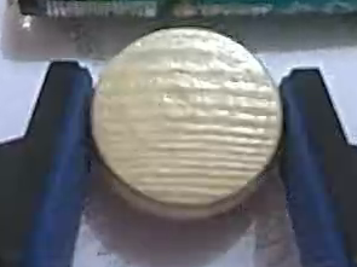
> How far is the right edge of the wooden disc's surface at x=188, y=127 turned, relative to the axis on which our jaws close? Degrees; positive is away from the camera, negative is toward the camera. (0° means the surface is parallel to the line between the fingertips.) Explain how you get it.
Normal (right, down, forward): x=-0.03, y=-0.21, z=-0.98
Line between the fingertips: x=1.00, y=0.00, z=0.01
Result: -2
